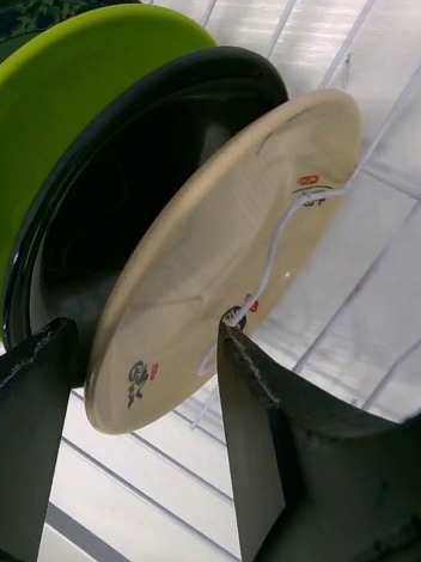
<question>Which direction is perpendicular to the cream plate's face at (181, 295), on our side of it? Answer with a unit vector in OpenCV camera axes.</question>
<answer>(0.76, 0.55, -0.35)</answer>
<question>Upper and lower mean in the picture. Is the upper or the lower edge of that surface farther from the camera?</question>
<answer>the lower edge</answer>
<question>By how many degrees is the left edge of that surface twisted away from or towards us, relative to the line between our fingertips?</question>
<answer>towards us by 46°</answer>
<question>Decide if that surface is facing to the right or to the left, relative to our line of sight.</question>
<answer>to the right</answer>
